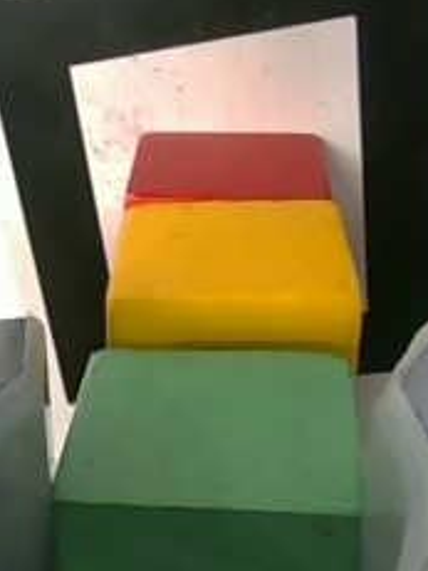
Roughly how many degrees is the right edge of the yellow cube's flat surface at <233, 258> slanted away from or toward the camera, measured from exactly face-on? 0°
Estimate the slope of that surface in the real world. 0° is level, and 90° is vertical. 88°
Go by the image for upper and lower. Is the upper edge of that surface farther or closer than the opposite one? farther
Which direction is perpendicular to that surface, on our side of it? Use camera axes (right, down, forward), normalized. [-0.01, -0.88, -0.47]
